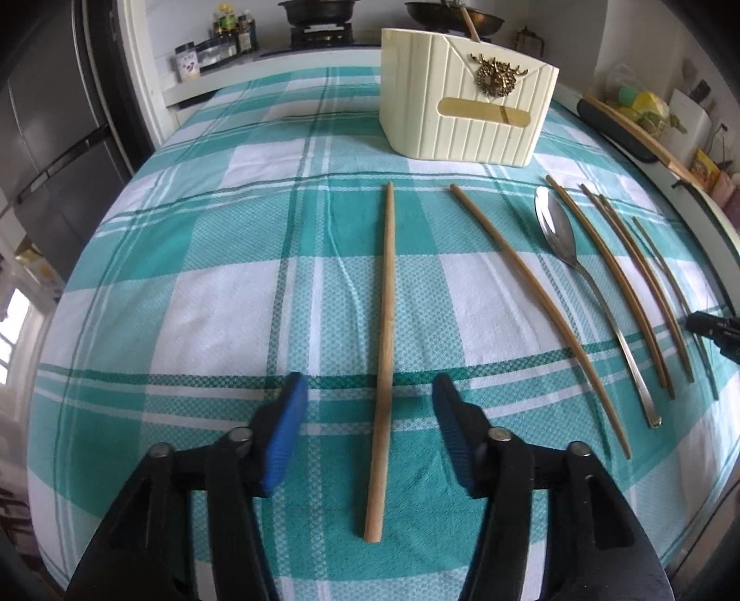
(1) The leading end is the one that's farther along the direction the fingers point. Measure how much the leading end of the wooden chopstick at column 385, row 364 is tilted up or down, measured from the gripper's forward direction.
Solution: Up by 42°
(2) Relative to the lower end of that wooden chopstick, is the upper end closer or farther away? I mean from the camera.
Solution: Farther away
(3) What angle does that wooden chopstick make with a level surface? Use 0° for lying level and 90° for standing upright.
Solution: 1°
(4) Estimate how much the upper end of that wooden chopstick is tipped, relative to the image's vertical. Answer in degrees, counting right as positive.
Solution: 3
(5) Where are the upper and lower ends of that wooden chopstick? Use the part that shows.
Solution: column 391, row 182 and column 374, row 542
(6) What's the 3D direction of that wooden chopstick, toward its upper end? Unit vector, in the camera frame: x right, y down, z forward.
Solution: [0.06, -0.83, 0.56]
